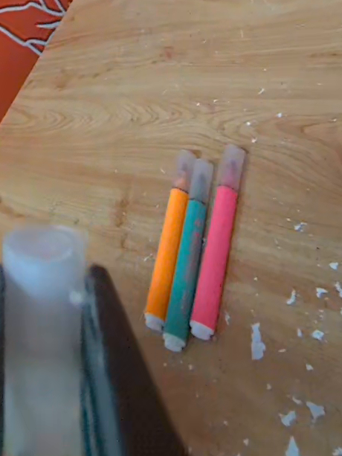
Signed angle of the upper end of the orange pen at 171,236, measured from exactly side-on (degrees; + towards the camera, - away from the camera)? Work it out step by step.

Ends: upper 188,151; lower 151,330
Axis, lower to upper (right, down, forward): (0.24, -0.88, 0.41)
Result: -24

